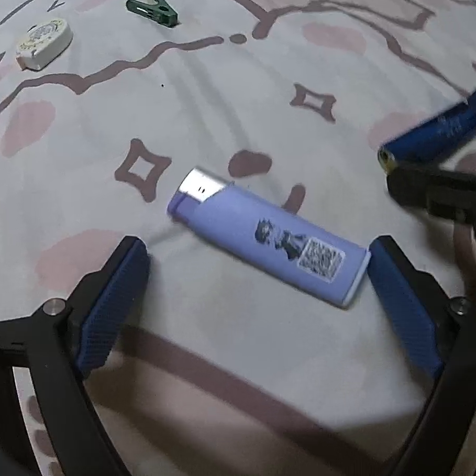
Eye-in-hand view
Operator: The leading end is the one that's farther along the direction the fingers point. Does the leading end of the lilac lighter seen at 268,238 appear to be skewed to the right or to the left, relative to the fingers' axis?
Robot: left
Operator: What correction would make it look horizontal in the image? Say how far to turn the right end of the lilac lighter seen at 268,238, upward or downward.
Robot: turn it up by 28 deg
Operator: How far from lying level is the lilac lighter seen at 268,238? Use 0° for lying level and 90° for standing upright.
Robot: 1 deg
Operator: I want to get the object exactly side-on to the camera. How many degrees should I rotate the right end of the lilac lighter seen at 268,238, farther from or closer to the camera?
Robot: turn it farther from the camera by 9 deg
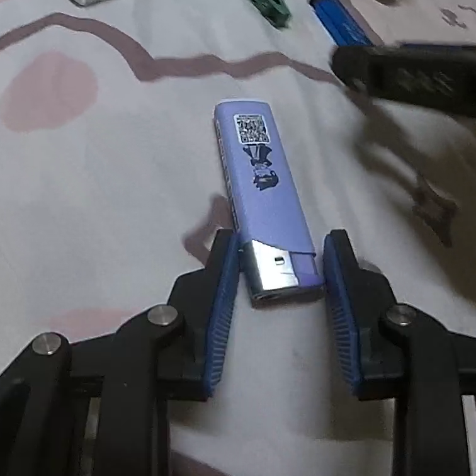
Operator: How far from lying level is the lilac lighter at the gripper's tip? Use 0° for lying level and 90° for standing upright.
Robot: 0 deg
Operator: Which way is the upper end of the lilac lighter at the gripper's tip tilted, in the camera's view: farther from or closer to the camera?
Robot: farther
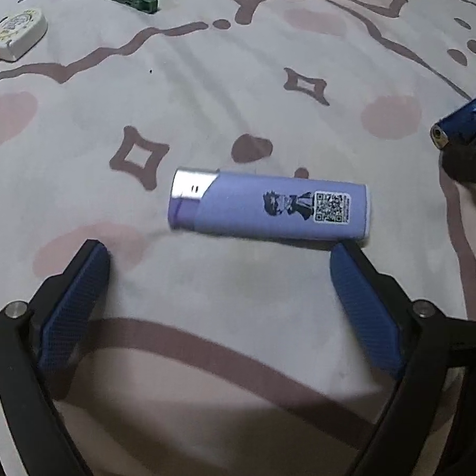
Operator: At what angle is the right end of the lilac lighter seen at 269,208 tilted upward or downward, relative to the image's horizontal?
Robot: down by 5 deg
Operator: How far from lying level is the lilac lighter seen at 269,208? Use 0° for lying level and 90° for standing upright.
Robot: 2 deg
